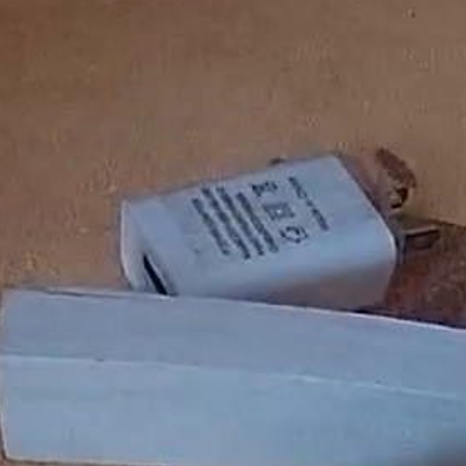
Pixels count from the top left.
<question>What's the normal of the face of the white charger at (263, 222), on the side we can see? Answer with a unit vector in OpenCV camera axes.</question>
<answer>x=0.08, y=-0.69, z=-0.72</answer>
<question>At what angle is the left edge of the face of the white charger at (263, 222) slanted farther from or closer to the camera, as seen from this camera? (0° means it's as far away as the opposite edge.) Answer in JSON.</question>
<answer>{"direction": "closer", "degrees": 9}</answer>
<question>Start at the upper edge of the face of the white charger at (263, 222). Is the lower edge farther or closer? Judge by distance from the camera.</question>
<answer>closer</answer>
